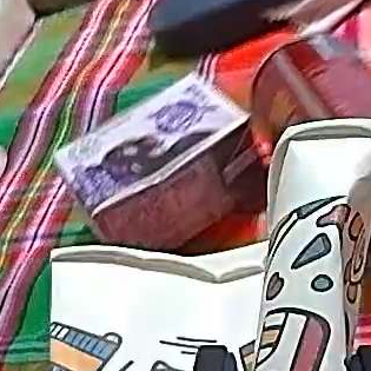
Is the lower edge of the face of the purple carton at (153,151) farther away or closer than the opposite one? Closer.
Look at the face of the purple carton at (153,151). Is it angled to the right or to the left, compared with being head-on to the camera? Left.
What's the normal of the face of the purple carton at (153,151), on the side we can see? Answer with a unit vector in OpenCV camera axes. (-0.30, -0.70, -0.65)
